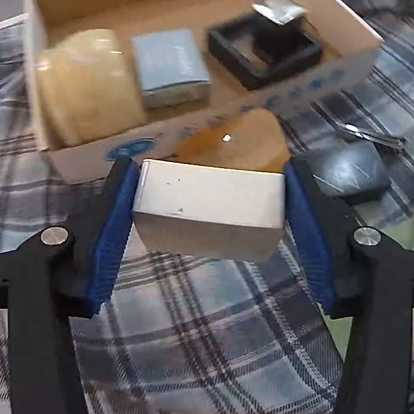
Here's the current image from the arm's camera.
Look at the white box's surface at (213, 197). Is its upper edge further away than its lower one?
yes
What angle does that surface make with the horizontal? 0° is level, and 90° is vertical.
6°
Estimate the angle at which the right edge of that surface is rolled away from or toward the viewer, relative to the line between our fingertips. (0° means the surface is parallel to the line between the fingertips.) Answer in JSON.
{"direction": "away", "degrees": 2}
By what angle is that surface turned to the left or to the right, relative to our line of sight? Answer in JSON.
{"direction": "right", "degrees": 3}
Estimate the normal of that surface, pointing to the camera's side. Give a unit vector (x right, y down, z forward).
[0.04, -0.39, -0.92]
